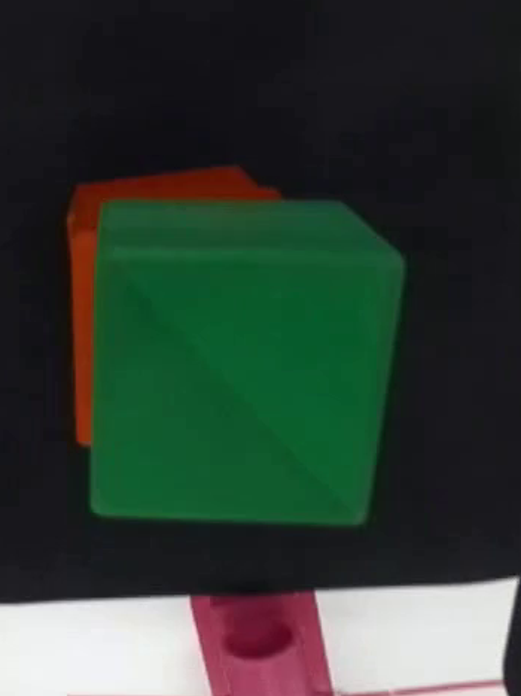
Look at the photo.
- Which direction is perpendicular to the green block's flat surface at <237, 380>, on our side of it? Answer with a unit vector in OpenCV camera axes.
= (0.01, 0.34, -0.94)
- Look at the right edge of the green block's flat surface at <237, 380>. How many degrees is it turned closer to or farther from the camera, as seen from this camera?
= 0 deg
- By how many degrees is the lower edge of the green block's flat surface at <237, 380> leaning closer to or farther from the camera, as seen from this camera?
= 21 deg farther from the camera
